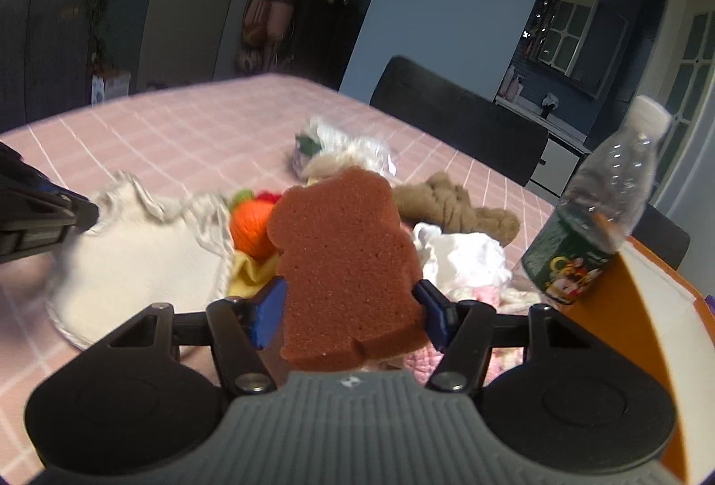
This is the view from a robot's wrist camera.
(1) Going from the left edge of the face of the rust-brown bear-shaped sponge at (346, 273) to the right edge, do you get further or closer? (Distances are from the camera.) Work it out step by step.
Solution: Normal (right, down, forward): [-0.15, -0.62, -0.77]
Result: Closer
